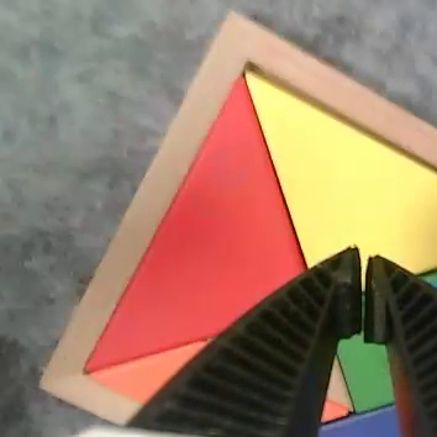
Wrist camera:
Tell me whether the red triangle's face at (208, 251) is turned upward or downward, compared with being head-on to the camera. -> down
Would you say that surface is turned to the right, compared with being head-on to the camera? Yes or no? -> no
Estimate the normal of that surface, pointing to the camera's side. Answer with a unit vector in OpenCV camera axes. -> [-0.22, 0.21, -0.95]
